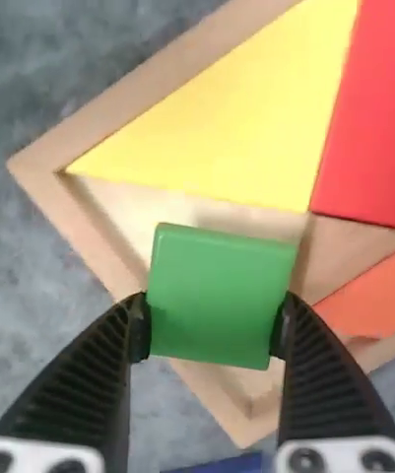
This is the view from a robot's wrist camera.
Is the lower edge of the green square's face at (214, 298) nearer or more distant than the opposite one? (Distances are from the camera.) More distant
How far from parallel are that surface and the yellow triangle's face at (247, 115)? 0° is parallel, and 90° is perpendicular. 5°
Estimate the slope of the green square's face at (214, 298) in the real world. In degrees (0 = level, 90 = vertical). 5°
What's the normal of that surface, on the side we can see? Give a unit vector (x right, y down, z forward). (-0.03, 0.32, -0.95)
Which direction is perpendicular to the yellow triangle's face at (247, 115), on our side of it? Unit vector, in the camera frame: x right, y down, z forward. (0.05, 0.29, -0.95)
